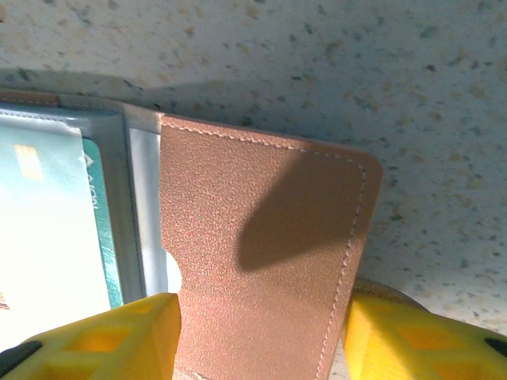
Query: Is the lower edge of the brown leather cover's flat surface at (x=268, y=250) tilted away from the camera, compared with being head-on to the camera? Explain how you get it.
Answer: Normal (right, down, forward): [-0.32, 0.31, -0.89]
Result: yes
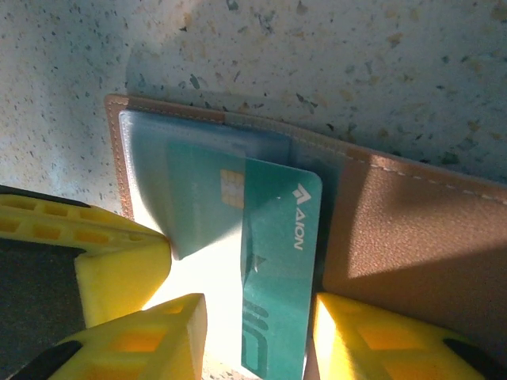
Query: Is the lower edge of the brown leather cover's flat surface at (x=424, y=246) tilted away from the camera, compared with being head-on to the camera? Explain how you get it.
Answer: Normal (right, down, forward): [-0.54, 0.28, -0.79]
Result: yes
